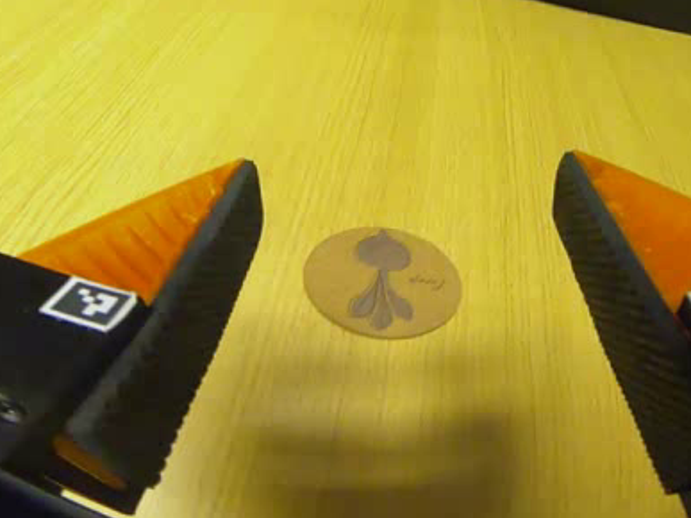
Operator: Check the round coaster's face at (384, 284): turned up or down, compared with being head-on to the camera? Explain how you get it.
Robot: Normal (right, down, forward): (0.23, -0.45, -0.86)
Result: up
